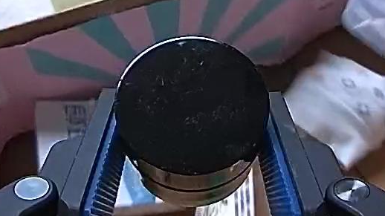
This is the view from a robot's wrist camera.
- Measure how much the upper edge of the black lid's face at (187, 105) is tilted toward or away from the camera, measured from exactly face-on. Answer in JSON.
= {"direction": "away", "degrees": 25}
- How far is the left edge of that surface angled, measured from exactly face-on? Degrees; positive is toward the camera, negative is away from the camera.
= 3
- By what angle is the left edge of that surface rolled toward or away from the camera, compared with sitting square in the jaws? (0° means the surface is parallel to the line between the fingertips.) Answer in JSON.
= {"direction": "toward", "degrees": 2}
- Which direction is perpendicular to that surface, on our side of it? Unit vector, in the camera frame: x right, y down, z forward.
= x=0.05, y=-0.41, z=-0.91
